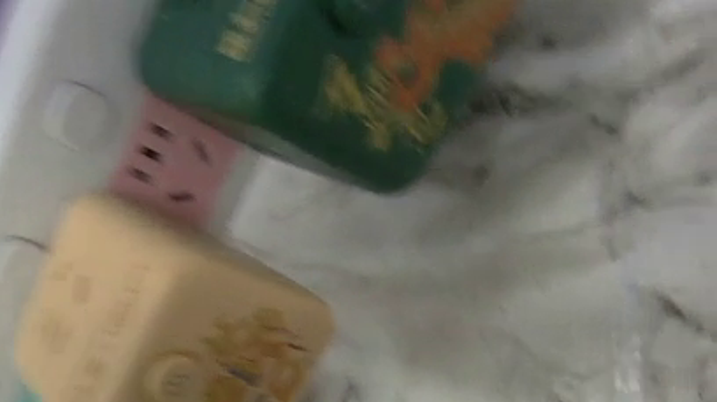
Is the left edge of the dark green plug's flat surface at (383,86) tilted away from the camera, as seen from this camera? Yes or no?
no
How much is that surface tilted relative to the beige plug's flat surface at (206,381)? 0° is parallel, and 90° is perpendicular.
4°
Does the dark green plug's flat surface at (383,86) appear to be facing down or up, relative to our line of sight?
down
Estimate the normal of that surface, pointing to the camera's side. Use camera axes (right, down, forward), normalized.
x=0.56, y=0.30, z=-0.77
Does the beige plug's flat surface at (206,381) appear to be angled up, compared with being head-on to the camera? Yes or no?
no
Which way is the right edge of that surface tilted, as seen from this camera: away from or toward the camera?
away from the camera
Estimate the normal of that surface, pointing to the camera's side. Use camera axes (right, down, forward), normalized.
x=0.61, y=0.24, z=-0.75
